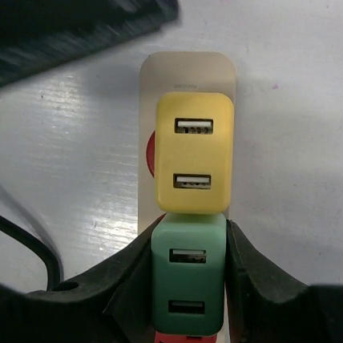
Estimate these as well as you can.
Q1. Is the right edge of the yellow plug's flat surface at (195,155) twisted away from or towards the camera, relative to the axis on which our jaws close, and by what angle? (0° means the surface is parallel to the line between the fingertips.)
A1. towards the camera by 2°

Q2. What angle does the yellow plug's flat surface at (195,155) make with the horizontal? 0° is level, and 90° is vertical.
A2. 0°

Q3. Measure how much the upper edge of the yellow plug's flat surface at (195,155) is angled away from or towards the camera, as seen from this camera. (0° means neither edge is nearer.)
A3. 0°

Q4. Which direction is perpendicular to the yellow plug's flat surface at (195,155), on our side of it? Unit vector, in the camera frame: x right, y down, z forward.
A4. [-0.16, 0.05, -0.99]

